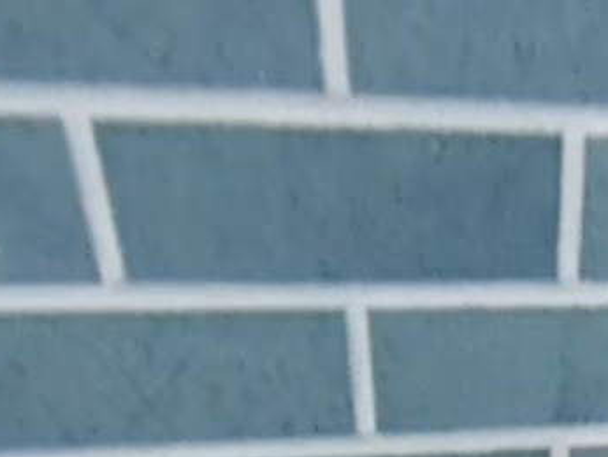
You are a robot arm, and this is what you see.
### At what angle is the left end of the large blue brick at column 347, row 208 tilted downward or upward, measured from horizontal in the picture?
0 degrees

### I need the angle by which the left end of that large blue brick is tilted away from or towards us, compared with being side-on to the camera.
towards by 6 degrees

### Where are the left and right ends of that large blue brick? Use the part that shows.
column 112, row 210 and column 565, row 207

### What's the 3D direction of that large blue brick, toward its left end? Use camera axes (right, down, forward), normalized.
x=-0.99, y=0.10, z=-0.08

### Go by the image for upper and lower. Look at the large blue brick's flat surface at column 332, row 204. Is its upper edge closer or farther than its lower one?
closer

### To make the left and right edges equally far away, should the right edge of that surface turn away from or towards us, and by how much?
turn it towards us by 8 degrees

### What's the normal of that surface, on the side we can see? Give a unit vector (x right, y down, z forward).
x=0.11, y=0.41, z=-0.91

